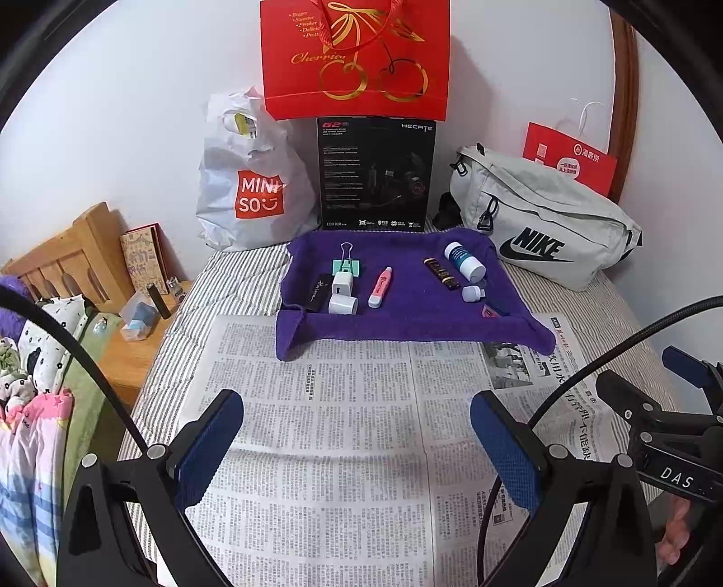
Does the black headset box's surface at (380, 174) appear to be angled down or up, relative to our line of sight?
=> down
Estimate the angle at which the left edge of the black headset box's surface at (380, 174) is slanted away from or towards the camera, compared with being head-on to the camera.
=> 4° towards
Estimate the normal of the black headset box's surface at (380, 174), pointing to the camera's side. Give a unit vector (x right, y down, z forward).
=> [0.01, 0.66, -0.76]
